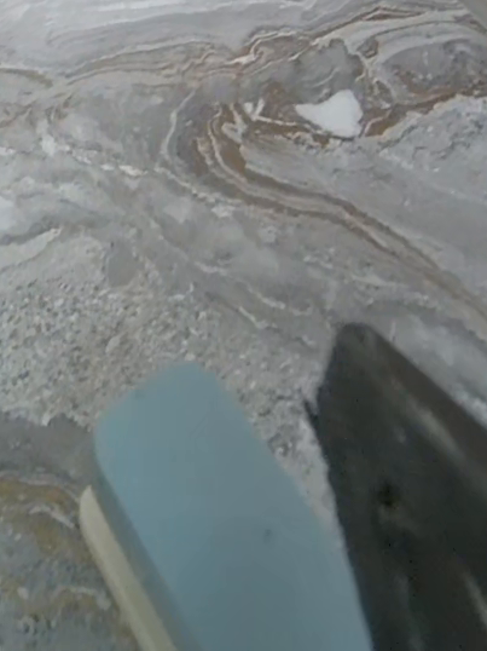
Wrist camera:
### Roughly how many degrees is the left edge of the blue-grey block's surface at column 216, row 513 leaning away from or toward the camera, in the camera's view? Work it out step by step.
Normal (right, down, forward): [0.10, -0.36, -0.93]
Result: toward the camera by 4 degrees

